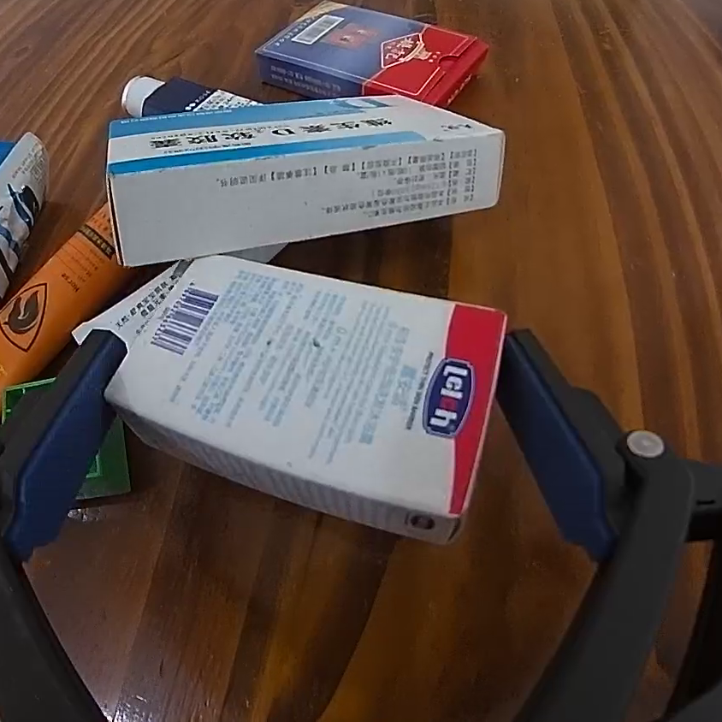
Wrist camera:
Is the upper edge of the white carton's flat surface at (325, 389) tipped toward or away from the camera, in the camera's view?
Away.
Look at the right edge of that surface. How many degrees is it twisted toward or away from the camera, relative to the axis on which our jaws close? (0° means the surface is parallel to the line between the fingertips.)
Toward by 6°.
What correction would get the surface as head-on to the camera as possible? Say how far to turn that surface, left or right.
Turn it right by 5°.
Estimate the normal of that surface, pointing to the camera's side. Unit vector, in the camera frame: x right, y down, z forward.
x=-0.03, y=-0.51, z=-0.86
